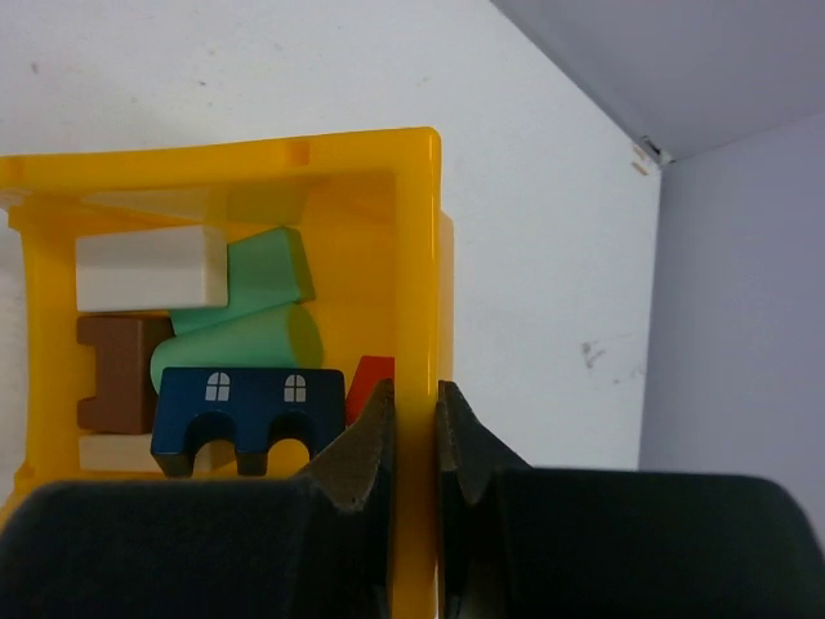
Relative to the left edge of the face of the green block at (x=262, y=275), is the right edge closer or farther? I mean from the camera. closer
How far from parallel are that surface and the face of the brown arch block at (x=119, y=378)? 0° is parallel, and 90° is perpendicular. 4°
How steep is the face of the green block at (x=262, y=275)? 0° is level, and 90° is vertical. 42°
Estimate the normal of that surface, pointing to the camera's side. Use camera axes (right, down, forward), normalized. [-0.09, 0.05, -1.00]
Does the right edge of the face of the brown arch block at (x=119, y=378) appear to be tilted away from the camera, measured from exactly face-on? no
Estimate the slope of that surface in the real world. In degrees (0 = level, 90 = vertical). 44°
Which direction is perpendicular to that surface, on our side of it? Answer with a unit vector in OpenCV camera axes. [-0.13, 0.00, -0.99]
